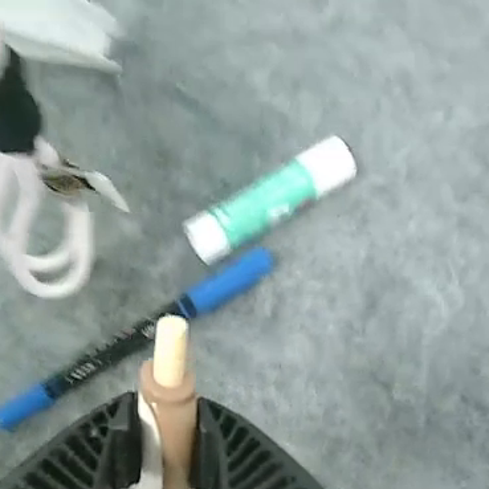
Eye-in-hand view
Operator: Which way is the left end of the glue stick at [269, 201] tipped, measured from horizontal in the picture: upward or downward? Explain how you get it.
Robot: Ends: left [193, 248]; right [350, 151]
Result: Downward.
